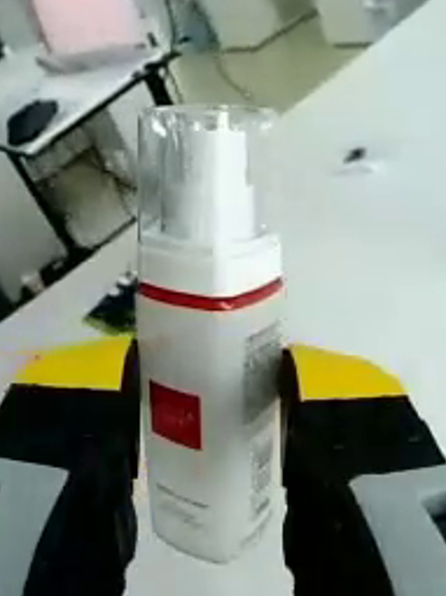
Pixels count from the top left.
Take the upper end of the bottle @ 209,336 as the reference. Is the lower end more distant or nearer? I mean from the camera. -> more distant
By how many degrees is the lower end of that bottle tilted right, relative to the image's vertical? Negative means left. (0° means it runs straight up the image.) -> 3
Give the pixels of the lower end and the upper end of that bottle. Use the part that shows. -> 222,562 and 197,105
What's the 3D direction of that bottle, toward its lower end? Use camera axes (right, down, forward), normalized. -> [0.05, 0.95, 0.30]
